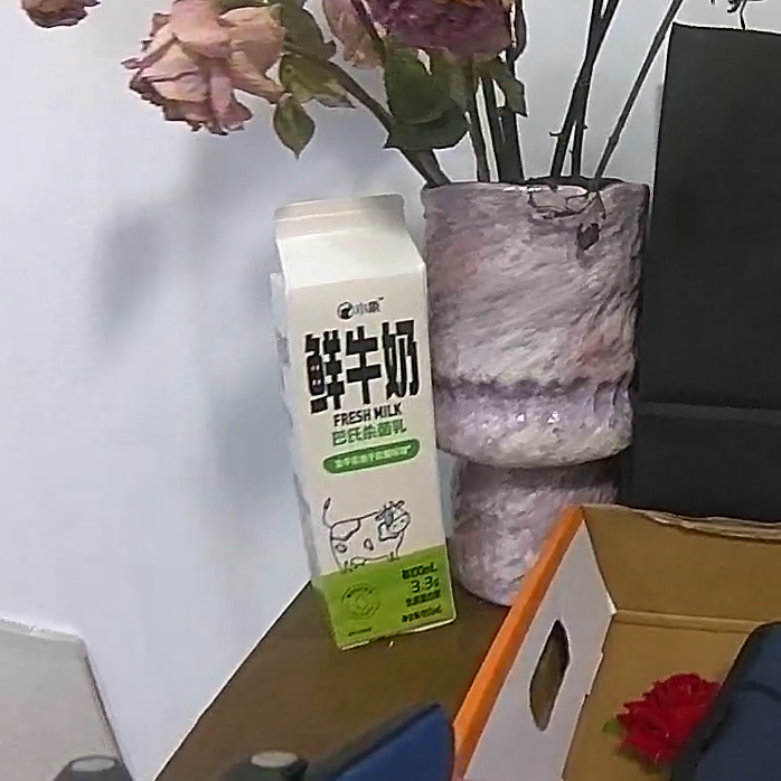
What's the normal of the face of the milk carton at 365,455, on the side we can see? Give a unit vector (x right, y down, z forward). [0.24, 0.22, -0.95]
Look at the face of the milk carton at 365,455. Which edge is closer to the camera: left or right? left
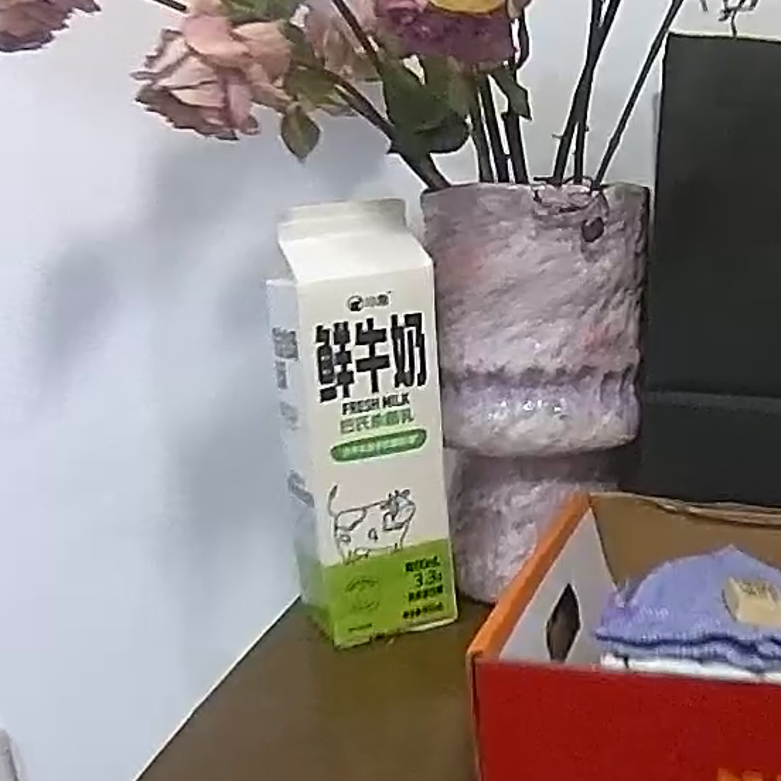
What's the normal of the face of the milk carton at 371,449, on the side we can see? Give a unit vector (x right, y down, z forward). [0.31, 0.12, -0.94]
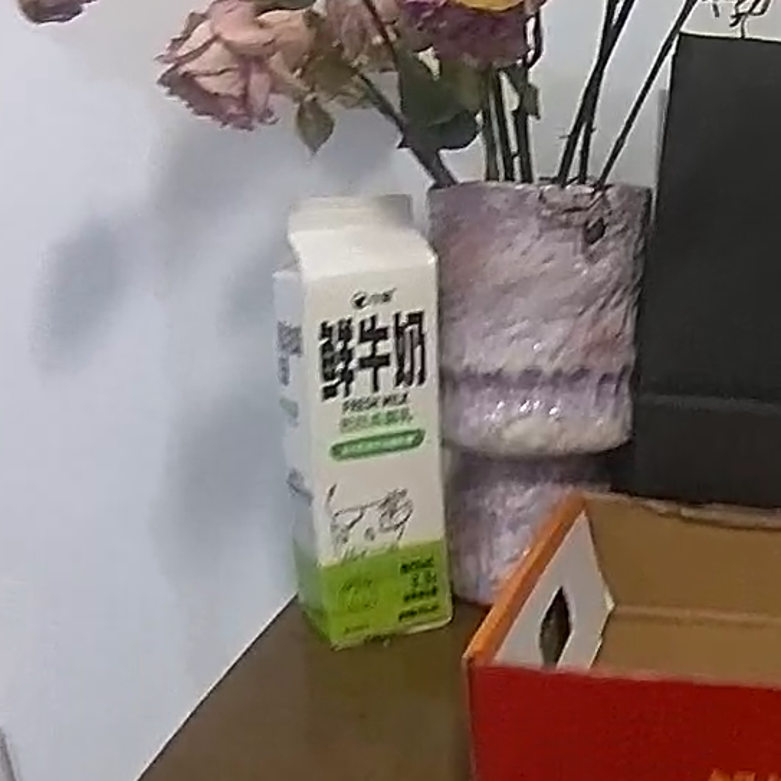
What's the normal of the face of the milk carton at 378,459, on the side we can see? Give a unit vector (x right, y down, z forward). [0.31, 0.13, -0.94]
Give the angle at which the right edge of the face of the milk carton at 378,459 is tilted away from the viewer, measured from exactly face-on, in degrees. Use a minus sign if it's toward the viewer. 18
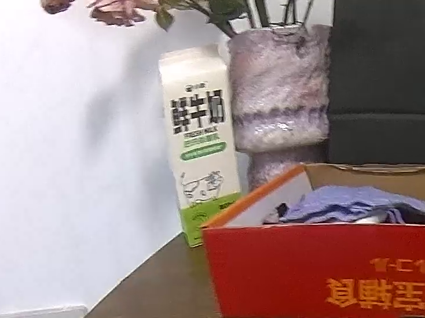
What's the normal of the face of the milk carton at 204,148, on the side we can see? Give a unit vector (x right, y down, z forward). [0.15, 0.07, -0.99]
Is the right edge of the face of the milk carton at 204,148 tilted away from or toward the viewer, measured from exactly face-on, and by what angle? 8 deg away
